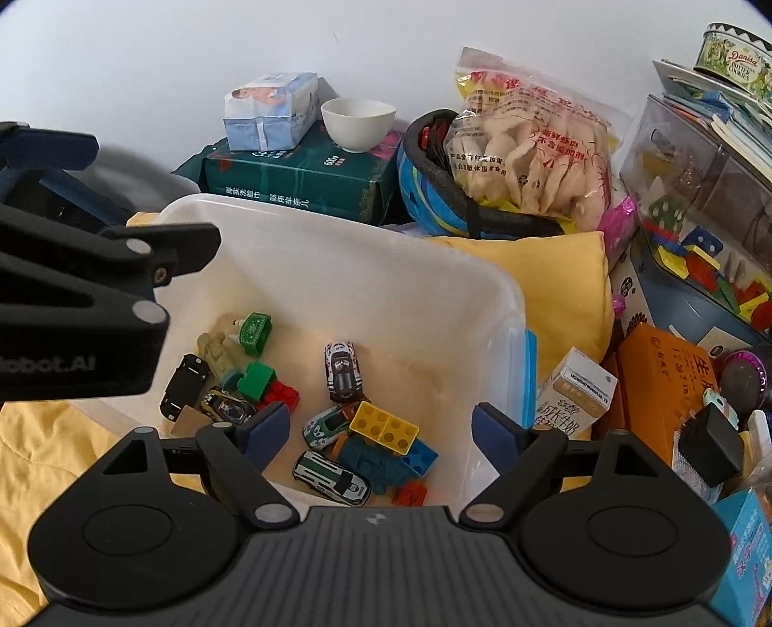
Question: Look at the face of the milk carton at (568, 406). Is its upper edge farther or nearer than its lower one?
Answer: nearer

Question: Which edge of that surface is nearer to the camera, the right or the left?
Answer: right

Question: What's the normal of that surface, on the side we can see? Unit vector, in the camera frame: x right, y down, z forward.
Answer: (-0.63, 0.48, -0.61)

